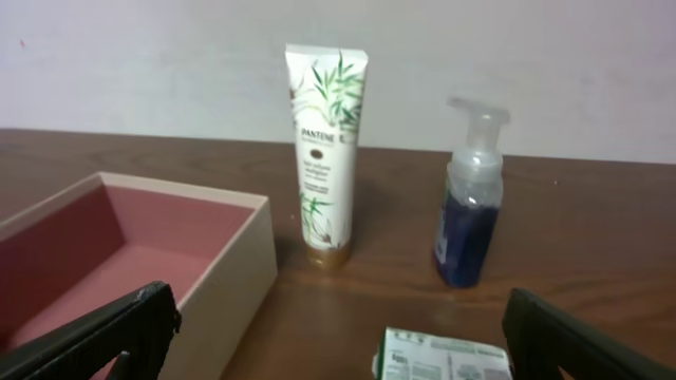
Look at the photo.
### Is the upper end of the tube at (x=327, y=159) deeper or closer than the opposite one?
closer

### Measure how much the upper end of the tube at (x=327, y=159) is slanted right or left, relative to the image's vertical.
1° right

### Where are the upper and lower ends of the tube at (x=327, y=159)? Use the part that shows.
(x=329, y=45) and (x=325, y=268)

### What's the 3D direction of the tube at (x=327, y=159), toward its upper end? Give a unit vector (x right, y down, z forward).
(0.03, -0.89, -0.46)

